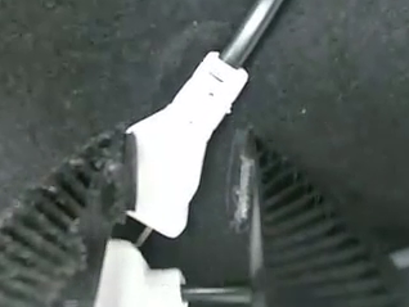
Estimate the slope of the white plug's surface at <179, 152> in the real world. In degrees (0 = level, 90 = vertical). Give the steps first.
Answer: Normal (right, down, forward): [-0.13, 0.21, -0.97]
Up: [-0.02, 0.52, -0.86]
Result: 20 deg
